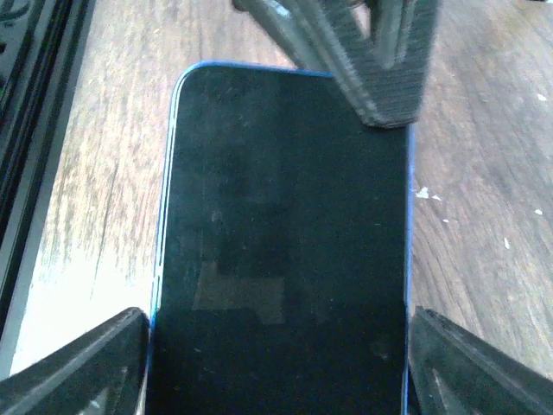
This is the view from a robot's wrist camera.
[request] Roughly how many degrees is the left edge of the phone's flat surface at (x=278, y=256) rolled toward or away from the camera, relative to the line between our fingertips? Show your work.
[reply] Normal (right, down, forward): (0.10, -0.17, -0.98)
Line between the fingertips: (1.00, 0.00, -0.01)
Result: 6° toward the camera
